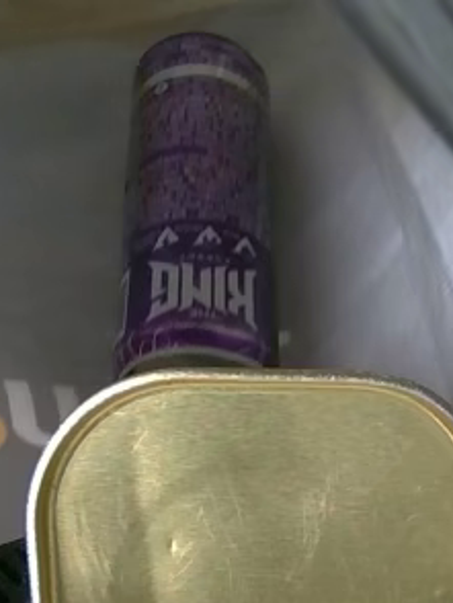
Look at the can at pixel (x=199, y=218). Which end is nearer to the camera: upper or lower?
The lower end.
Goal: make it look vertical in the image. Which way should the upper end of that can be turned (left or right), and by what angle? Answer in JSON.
{"turn": "left", "degrees": 1}
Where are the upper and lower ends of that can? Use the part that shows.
(x=201, y=33) and (x=197, y=382)
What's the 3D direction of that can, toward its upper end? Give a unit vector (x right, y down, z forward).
x=0.00, y=-0.78, z=0.62
